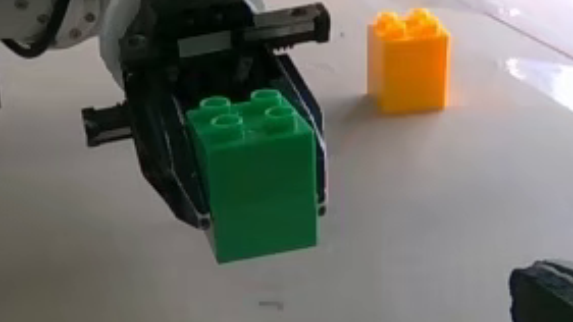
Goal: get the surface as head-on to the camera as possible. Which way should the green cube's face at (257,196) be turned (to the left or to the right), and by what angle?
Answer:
Turn it to the left by 13 degrees.
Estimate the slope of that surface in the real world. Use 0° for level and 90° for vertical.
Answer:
90 degrees.
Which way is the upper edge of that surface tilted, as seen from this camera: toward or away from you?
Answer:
Toward me.
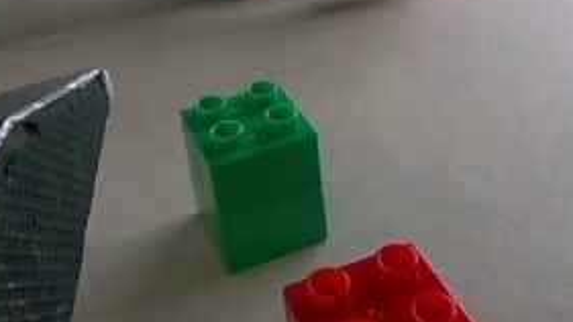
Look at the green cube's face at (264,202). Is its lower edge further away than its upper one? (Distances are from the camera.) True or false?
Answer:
True.
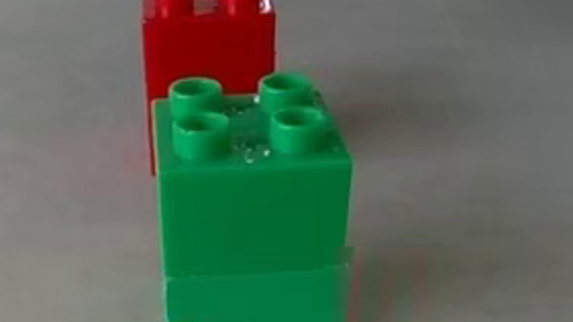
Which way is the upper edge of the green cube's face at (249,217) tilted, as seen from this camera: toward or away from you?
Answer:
Toward me.
